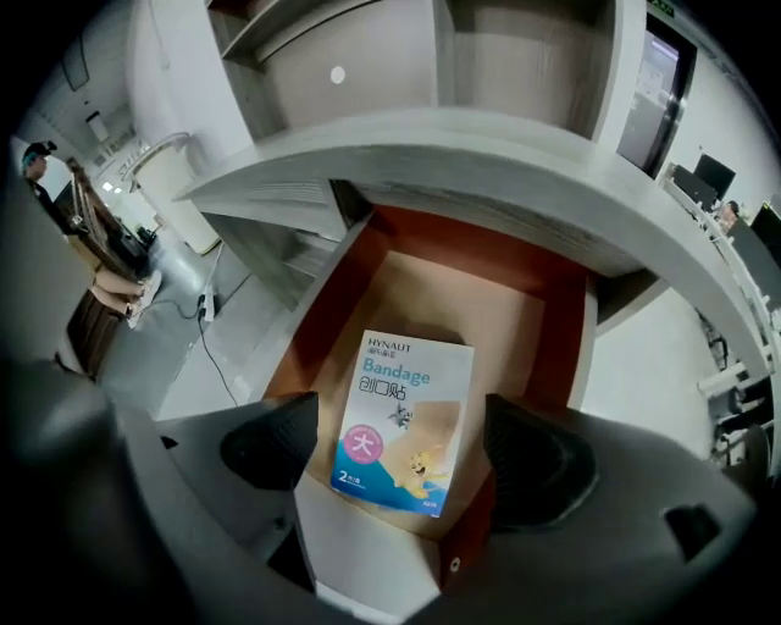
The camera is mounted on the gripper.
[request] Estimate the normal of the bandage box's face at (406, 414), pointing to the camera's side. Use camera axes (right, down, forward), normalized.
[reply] x=-0.20, y=-0.28, z=-0.94
